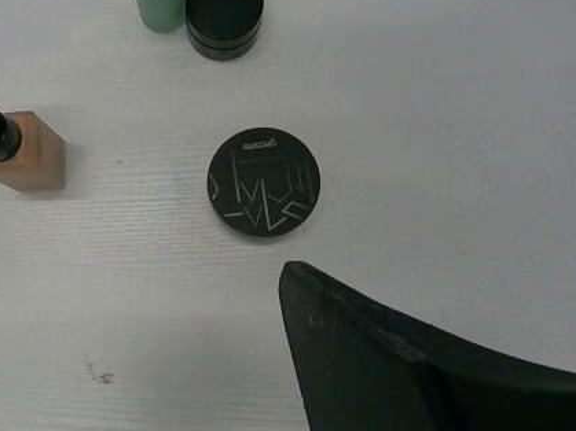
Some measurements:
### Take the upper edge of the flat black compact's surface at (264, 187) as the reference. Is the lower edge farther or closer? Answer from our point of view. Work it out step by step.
Normal (right, down, forward): x=0.15, y=-0.12, z=-0.98
Result: closer

